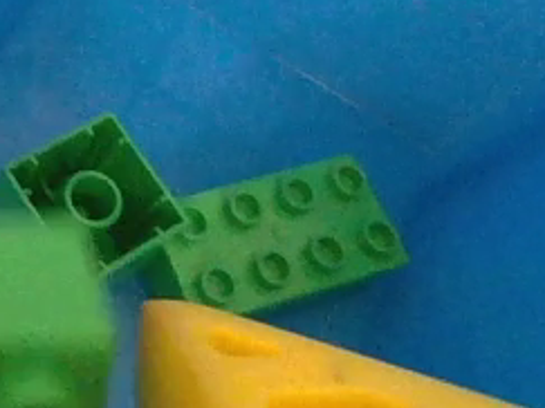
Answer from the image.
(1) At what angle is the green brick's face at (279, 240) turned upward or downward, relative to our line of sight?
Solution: up by 18°
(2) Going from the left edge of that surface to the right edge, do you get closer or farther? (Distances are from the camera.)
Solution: farther
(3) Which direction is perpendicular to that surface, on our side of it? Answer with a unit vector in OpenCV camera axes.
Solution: [0.44, -0.31, -0.84]
